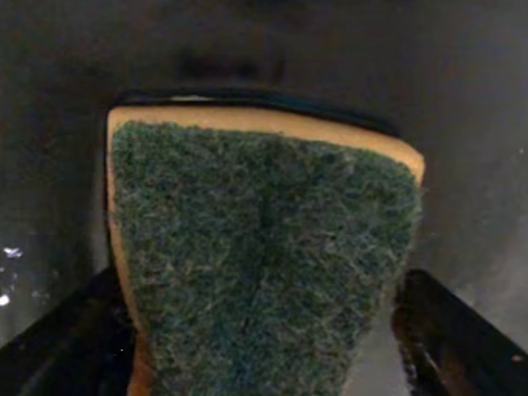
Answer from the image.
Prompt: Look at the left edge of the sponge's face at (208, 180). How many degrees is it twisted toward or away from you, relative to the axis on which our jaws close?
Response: 4° toward

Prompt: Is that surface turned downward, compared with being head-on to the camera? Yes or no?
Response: yes

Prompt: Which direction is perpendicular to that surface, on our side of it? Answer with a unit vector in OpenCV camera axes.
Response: x=0.07, y=0.28, z=-0.96

